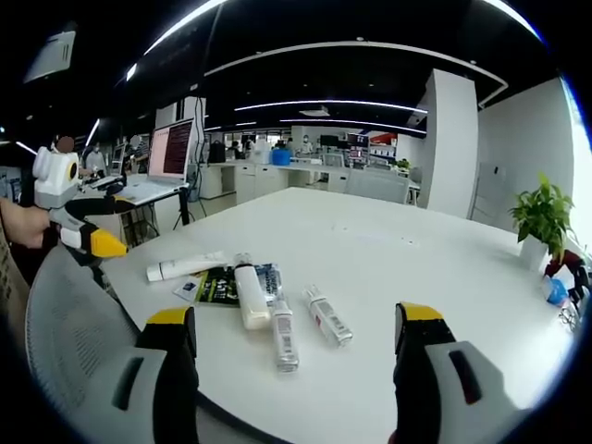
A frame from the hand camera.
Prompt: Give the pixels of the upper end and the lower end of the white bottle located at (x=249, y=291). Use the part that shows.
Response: (x=241, y=254) and (x=260, y=329)

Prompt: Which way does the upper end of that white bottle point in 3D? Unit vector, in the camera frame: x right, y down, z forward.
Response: x=-0.35, y=-0.40, z=0.85

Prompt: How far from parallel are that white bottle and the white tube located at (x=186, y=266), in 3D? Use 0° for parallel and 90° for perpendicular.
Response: 71°

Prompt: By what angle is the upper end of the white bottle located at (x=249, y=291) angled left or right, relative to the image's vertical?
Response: Left by 14°

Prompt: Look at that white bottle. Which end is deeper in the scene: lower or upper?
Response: Upper

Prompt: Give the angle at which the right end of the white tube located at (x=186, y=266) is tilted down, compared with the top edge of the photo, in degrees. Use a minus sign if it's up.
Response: -13

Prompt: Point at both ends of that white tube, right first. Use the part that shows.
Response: (x=226, y=257) and (x=146, y=274)

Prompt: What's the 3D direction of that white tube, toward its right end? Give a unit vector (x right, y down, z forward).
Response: x=0.77, y=-0.15, z=0.62

